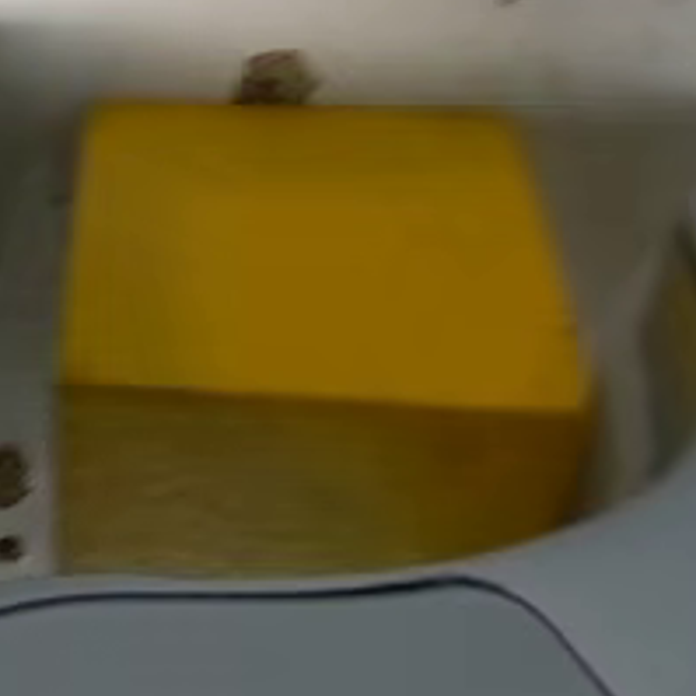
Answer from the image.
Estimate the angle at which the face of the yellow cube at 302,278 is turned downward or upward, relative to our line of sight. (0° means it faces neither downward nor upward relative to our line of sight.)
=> Upward by 48 deg.
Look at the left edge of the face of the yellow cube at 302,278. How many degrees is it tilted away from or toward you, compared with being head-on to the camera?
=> Toward me by 8 deg.
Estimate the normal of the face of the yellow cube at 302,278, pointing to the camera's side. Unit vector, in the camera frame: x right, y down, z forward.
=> (0.11, -0.71, -0.69)
